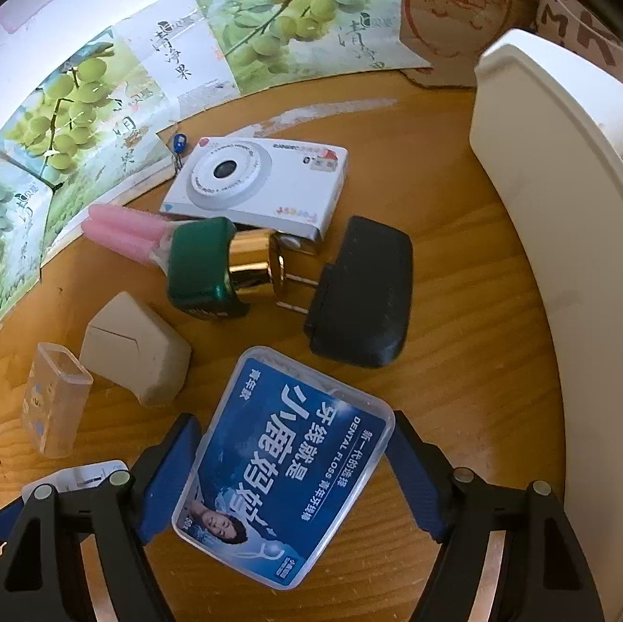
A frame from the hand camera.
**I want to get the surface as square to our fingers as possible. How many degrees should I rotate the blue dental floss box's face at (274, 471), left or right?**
turn it right by 10°

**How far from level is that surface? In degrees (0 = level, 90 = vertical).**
2°

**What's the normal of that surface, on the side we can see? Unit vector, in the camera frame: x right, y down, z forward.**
x=-0.09, y=-0.23, z=-0.97

